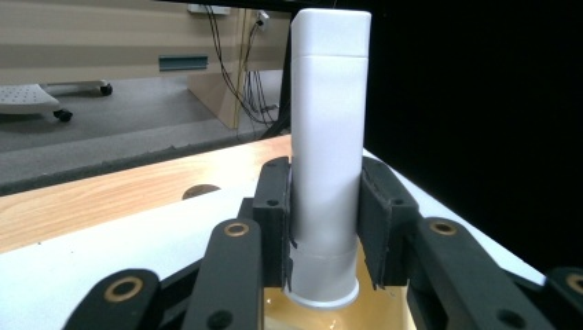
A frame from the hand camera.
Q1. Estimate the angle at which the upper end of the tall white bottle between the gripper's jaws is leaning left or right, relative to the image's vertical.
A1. 3 degrees right

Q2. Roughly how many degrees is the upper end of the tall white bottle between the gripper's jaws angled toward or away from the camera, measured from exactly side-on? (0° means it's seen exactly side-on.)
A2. 16 degrees toward

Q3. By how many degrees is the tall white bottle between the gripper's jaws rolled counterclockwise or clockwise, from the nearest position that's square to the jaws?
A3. 2 degrees clockwise

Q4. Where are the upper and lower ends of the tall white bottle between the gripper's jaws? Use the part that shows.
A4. (336,9) and (318,308)

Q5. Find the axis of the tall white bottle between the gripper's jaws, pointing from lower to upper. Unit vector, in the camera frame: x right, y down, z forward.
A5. (0.03, -0.97, -0.23)

